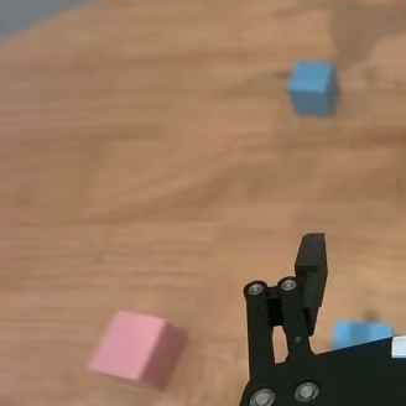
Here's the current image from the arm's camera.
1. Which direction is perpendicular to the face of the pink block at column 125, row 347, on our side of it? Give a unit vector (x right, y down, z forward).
(-0.38, -0.51, -0.77)
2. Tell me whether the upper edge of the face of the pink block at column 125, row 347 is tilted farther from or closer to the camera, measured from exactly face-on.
farther from the camera
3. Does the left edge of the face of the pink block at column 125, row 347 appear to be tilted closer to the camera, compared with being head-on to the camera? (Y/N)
N
